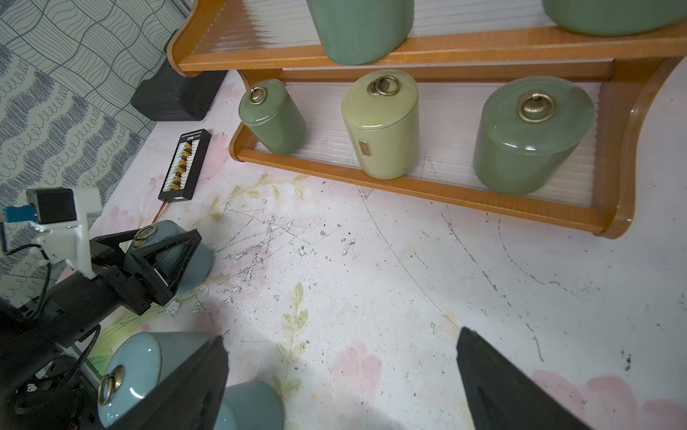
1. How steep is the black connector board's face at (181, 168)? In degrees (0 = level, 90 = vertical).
0 degrees
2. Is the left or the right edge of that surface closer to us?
the right edge
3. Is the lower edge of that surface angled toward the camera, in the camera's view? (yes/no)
yes
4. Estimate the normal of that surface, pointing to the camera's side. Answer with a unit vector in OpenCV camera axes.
[-0.31, -0.37, -0.88]
